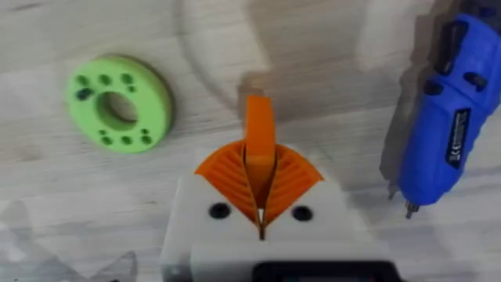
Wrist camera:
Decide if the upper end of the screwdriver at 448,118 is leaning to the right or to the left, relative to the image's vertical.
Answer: to the right
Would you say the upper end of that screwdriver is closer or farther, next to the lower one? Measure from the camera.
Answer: closer
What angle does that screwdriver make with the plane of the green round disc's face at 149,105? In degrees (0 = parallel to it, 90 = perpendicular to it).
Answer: 4 degrees
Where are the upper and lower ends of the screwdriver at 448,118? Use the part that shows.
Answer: 488,0 and 414,220
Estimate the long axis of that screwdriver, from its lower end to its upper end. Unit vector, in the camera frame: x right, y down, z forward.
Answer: [0.01, -0.89, -0.45]
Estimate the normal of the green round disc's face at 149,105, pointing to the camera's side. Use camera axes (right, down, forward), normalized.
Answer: [-0.08, 0.52, -0.85]
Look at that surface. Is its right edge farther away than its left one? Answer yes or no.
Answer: no
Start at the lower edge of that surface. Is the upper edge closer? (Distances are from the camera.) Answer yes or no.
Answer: yes
